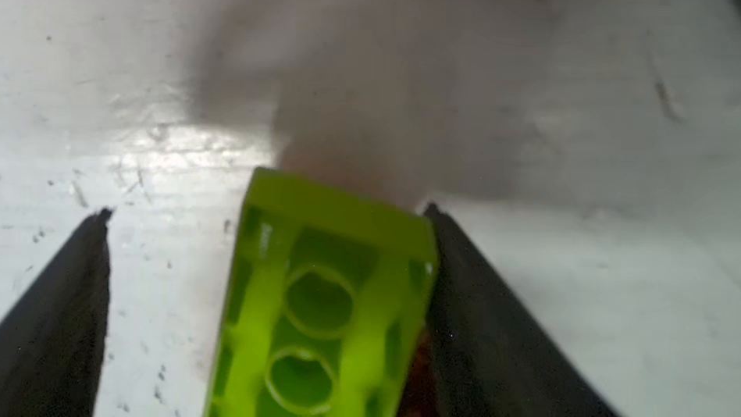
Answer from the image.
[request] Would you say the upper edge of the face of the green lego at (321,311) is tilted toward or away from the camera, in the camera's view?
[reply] toward
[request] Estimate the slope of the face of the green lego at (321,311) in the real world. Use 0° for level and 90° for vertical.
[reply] 4°
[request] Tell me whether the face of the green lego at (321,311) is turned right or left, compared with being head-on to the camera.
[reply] left
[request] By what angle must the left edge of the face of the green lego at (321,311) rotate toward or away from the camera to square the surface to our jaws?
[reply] turn it 16° toward the camera
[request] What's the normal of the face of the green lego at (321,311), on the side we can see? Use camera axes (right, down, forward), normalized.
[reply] (-0.10, 0.60, -0.79)
